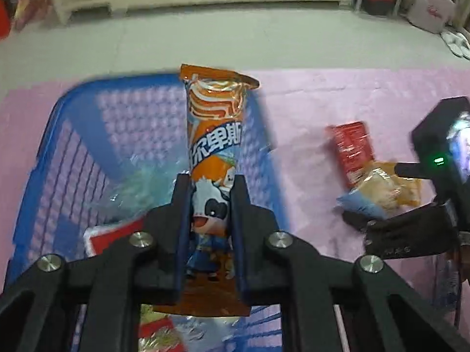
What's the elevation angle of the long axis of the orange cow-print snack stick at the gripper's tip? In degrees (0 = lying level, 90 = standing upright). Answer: 26 deg
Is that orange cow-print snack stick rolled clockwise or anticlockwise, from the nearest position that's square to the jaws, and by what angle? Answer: 3 deg clockwise
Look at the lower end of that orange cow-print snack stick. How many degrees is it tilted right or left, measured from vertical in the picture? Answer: 2 deg left
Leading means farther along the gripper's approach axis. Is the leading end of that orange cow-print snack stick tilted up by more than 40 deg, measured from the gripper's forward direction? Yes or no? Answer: Yes
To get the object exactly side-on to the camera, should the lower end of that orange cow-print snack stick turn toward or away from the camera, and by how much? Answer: Turn it 4 deg away from the camera
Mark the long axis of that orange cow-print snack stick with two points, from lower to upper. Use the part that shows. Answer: (208, 317) and (217, 65)
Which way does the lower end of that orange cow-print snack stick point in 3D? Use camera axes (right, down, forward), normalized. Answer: x=-0.02, y=0.99, z=-0.11
